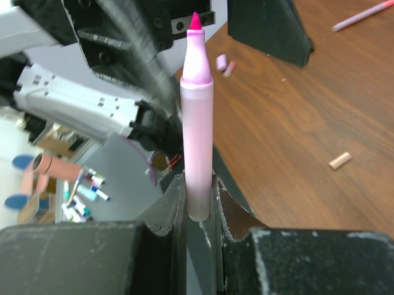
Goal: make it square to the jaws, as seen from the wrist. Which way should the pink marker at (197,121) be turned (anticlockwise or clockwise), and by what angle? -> Turn it 1 deg clockwise.
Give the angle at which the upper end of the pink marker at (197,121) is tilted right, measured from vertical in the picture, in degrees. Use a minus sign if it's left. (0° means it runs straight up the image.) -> -1
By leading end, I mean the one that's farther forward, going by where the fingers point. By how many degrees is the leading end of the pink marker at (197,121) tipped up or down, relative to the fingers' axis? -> 67 deg up.
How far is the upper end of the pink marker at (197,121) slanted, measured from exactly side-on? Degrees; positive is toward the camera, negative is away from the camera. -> 24
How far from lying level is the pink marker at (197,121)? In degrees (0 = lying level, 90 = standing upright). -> 42 deg.
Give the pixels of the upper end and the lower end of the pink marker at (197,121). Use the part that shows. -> (195,12) and (200,221)
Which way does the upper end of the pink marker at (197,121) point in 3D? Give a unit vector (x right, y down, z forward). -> x=-0.02, y=-0.90, z=-0.44
